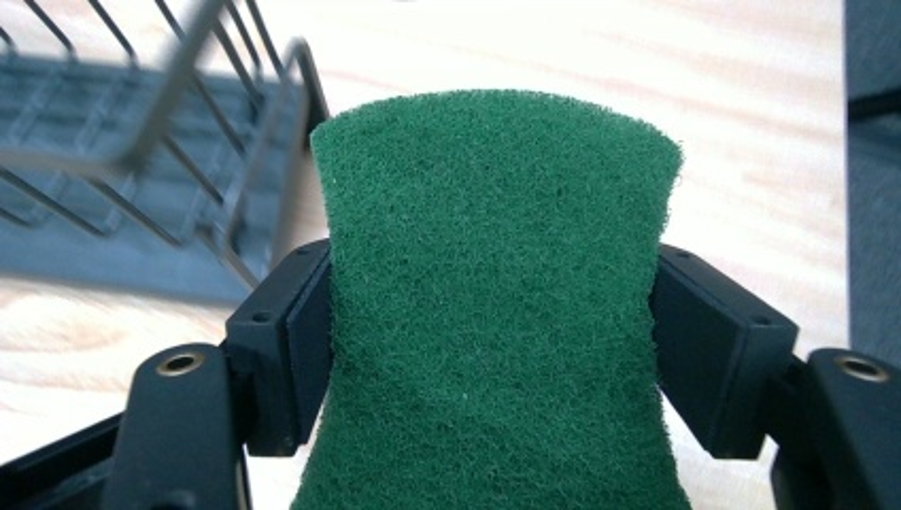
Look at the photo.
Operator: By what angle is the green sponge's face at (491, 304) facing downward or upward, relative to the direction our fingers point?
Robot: Up by 25°
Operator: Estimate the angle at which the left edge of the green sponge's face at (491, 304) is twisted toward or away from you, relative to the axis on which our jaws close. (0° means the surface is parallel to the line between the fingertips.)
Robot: Away by 1°
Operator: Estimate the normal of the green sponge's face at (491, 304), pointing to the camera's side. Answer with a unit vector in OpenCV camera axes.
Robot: [-0.02, -0.12, -0.99]
